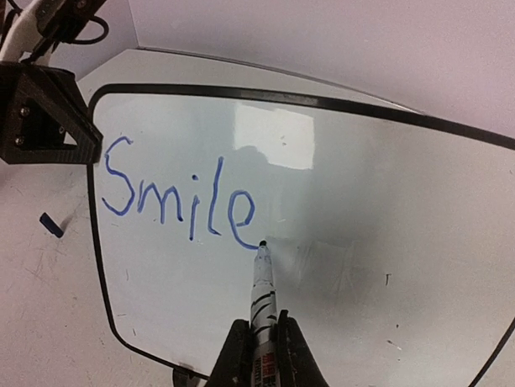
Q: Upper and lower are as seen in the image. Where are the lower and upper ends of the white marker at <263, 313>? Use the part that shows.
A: <265, 386> and <262, 241>
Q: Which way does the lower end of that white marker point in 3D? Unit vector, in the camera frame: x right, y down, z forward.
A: [-0.01, 0.24, -0.97]
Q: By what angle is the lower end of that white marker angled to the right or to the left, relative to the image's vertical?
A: 1 deg to the right
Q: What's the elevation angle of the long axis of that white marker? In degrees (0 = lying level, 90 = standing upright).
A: 37 deg
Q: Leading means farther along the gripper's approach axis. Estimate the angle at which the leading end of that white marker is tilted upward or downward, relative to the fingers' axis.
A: 14 deg downward
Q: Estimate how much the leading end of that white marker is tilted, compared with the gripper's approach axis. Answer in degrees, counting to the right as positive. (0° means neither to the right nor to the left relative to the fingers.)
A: -1
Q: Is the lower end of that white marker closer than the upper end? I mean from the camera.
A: yep
